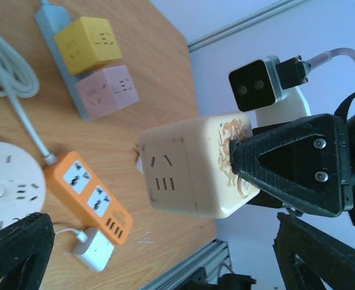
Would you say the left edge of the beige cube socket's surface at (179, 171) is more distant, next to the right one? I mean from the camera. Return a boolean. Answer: True
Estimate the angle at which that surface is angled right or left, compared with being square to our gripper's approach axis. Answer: Left by 40°.
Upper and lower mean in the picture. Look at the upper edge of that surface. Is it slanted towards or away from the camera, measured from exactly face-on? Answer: Towards.
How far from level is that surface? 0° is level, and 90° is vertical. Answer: 80°.
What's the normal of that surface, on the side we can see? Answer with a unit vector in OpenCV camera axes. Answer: [-0.58, 0.15, -0.80]
